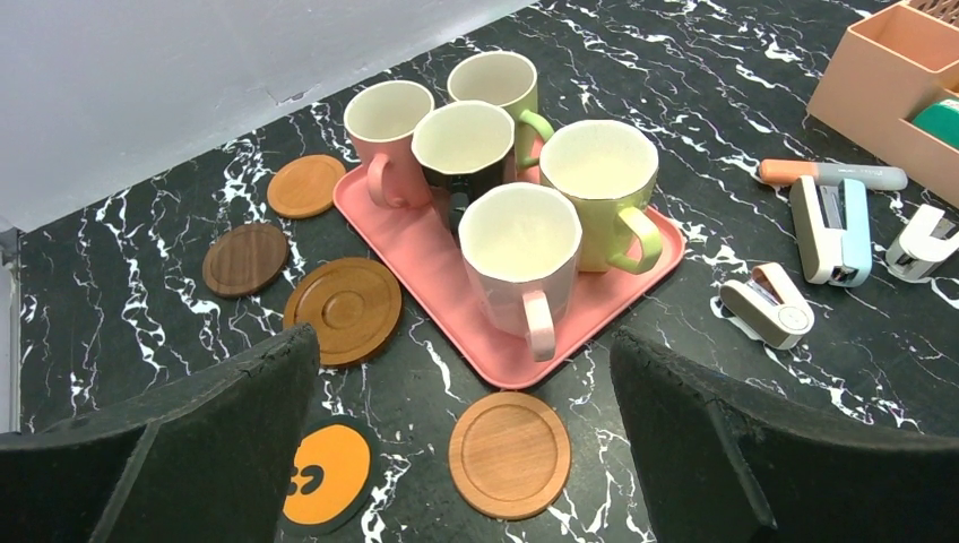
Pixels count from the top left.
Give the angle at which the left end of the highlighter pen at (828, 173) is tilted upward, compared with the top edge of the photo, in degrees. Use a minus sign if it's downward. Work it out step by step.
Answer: Ends: left (758, 170); right (909, 176)
Result: 3
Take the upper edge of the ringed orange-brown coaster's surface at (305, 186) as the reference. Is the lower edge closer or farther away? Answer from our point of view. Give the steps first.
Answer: Normal (right, down, forward): [-0.12, -0.55, -0.83]
Result: Closer.
